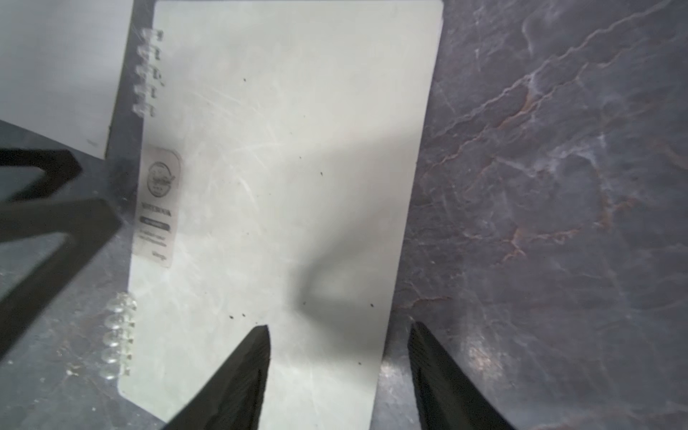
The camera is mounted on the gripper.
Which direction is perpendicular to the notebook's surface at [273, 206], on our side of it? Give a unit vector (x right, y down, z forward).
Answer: [-0.23, 0.04, -0.97]
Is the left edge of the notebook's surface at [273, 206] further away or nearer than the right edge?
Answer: further away
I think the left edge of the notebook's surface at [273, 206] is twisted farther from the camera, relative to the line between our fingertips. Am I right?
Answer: yes
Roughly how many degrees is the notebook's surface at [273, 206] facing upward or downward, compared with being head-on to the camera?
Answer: 1 degree down
